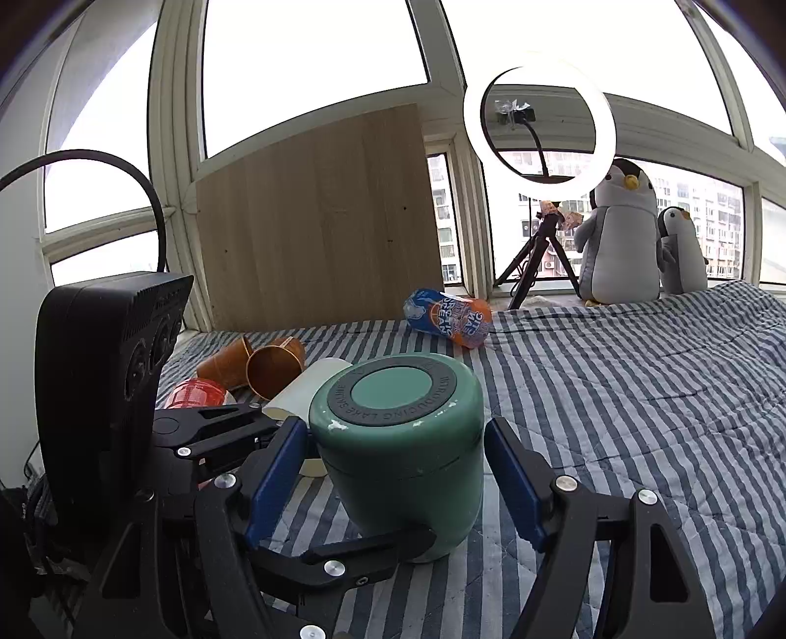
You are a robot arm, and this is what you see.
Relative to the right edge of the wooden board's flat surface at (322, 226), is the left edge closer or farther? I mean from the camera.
farther
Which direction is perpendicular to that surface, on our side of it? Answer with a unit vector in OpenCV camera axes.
(-0.22, 0.24, -0.94)
